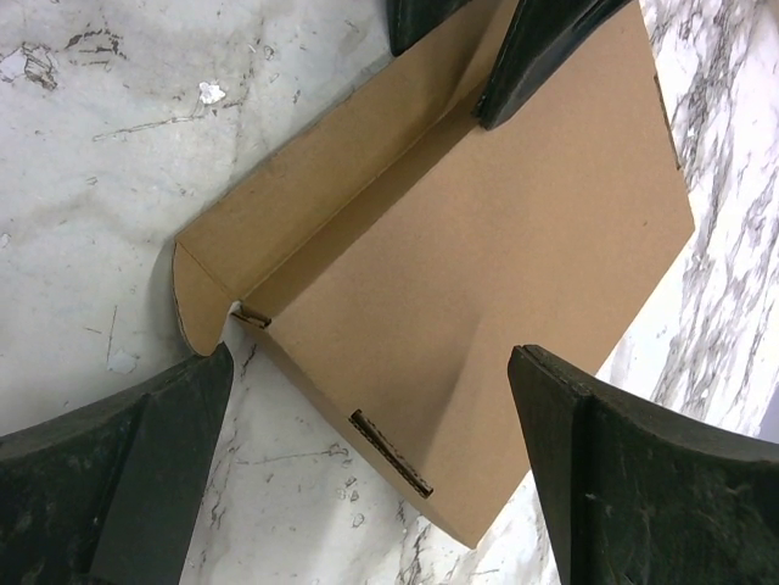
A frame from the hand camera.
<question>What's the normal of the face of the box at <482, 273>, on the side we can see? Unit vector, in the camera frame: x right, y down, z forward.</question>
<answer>(0.55, 0.15, -0.82)</answer>
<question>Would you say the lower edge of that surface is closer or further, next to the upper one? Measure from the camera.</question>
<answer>further</answer>
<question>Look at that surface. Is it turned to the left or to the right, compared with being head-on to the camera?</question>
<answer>to the right</answer>
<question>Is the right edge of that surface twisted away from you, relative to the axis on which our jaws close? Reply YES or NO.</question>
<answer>YES</answer>
